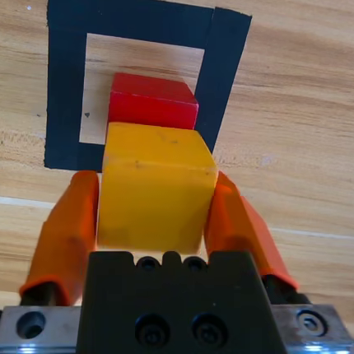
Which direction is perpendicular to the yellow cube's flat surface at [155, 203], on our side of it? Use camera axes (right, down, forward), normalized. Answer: x=0.18, y=0.48, z=-0.86
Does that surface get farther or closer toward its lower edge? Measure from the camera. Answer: Farther.
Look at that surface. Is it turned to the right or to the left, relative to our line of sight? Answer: Right.
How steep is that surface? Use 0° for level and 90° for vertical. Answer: 4 degrees.
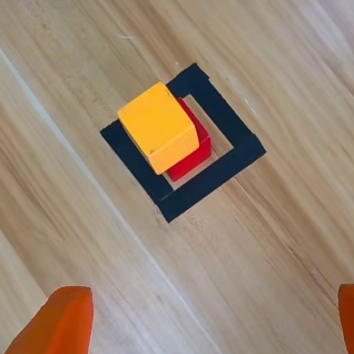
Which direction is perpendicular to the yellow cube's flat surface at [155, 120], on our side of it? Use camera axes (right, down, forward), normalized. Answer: x=-0.12, y=-0.32, z=-0.94
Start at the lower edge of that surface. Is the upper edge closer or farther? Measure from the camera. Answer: Farther.
